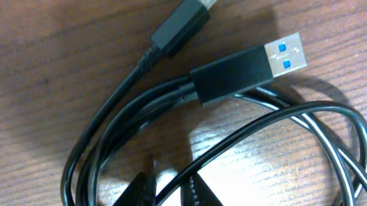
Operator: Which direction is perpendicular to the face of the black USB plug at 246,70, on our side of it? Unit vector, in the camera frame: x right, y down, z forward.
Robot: [0.02, 0.17, -0.99]
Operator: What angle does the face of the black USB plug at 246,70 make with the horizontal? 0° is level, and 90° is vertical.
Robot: 7°
